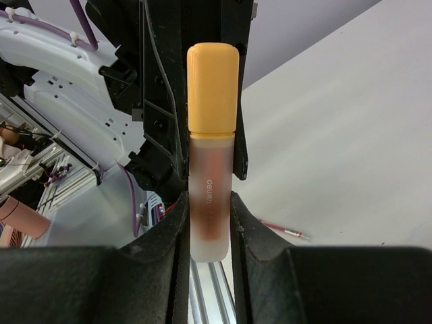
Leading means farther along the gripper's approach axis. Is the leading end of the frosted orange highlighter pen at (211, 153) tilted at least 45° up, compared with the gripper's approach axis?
yes
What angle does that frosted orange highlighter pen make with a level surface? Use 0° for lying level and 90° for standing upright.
54°
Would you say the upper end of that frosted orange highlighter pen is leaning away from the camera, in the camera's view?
no
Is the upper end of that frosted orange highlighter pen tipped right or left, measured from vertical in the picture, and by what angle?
right by 1°
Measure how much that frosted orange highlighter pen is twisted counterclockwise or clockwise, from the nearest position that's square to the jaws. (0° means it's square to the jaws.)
clockwise by 2°
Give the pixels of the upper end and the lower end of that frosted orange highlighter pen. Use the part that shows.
(212, 43) and (209, 261)
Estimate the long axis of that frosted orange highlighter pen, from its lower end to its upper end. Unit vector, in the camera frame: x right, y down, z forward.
(0.02, -0.93, -0.36)
